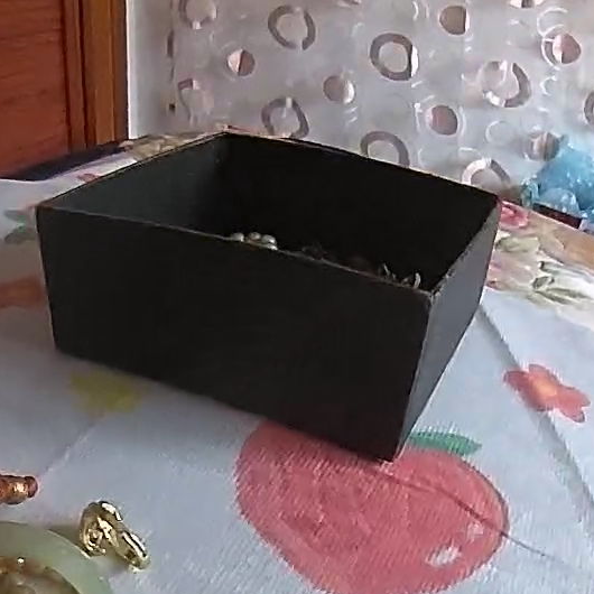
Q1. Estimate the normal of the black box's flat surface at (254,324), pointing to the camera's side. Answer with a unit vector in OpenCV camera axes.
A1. x=-0.39, y=0.37, z=-0.84

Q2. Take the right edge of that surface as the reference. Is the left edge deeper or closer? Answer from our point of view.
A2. Deeper

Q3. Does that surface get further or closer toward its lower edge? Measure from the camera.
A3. Further

